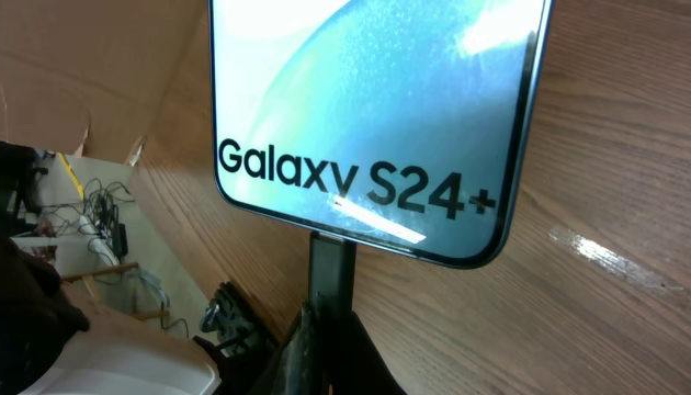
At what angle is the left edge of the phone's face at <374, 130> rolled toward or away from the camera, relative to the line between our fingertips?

Away by 26°.

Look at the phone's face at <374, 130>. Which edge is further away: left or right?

Left.

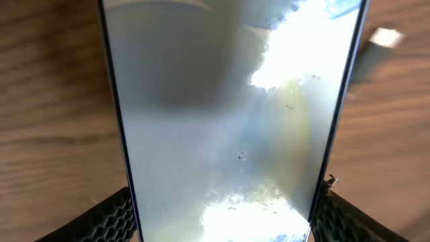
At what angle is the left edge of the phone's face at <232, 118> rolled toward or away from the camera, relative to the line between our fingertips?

Toward by 2°.

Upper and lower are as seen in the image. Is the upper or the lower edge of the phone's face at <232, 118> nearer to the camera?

Upper.

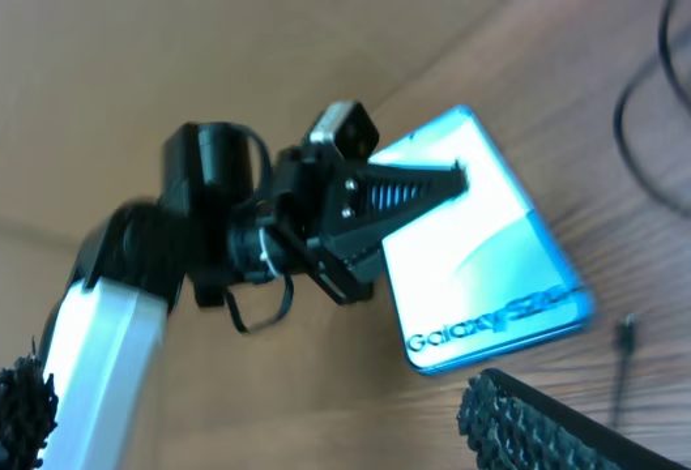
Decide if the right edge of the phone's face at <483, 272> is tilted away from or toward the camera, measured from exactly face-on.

Toward.

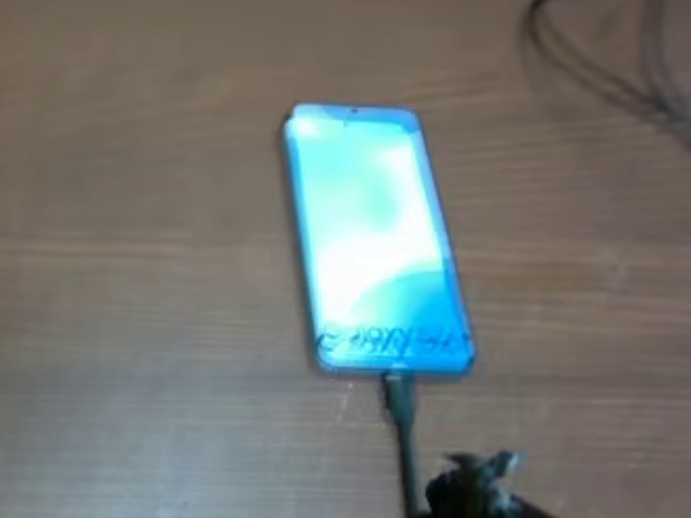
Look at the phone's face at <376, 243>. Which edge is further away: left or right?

Right.

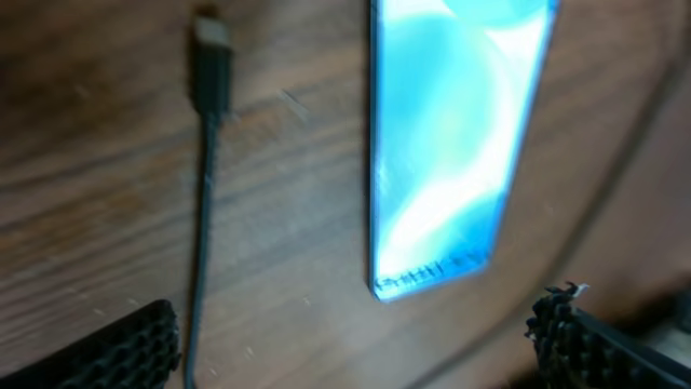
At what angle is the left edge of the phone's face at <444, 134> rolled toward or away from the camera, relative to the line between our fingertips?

Toward by 19°.

